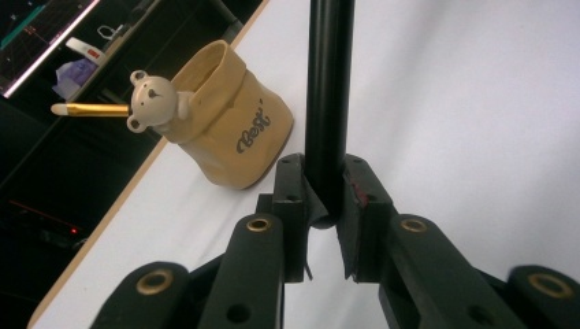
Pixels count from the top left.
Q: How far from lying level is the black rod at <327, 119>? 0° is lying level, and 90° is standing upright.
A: 38°
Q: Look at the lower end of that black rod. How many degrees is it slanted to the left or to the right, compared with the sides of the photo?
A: 2° left
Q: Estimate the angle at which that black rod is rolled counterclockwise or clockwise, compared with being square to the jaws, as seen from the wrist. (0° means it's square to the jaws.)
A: 1° CW
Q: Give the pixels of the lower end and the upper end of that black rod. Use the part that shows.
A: <323, 227> and <332, 0>
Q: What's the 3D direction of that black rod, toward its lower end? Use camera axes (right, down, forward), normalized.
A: (-0.02, 0.98, 0.21)
